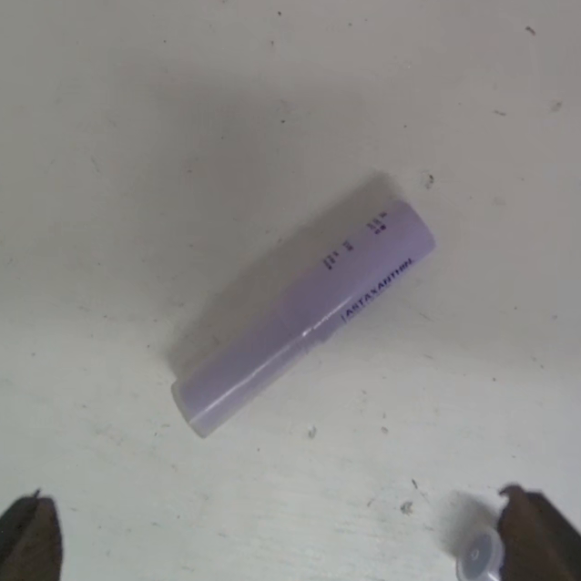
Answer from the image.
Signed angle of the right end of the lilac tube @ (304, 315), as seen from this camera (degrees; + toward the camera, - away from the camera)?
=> 3
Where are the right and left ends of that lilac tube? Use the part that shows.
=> (418, 216) and (185, 419)
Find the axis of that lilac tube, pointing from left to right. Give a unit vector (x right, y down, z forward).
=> (0.78, -0.62, -0.05)
